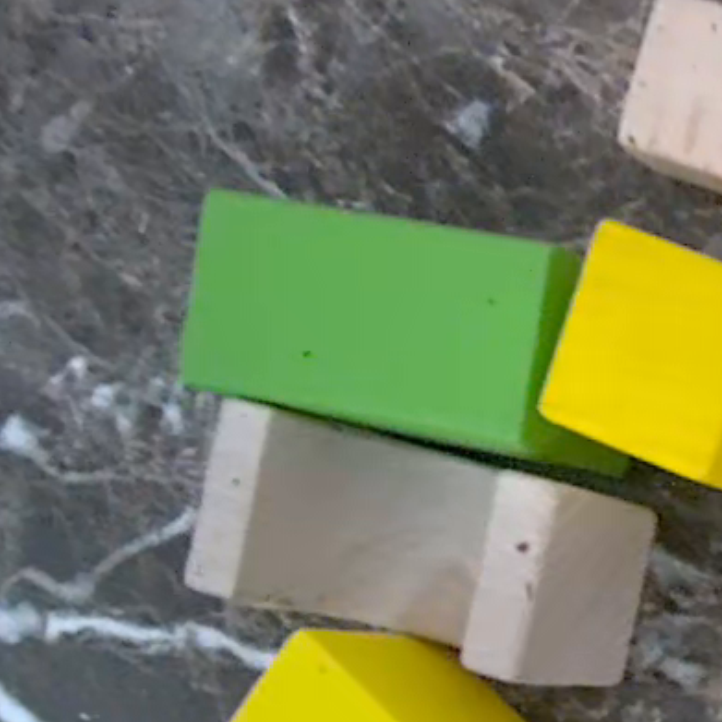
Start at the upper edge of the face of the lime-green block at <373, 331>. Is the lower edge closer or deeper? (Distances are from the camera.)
closer

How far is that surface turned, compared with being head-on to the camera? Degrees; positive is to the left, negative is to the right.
40

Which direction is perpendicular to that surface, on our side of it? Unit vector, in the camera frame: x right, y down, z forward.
x=-0.64, y=-0.18, z=-0.75

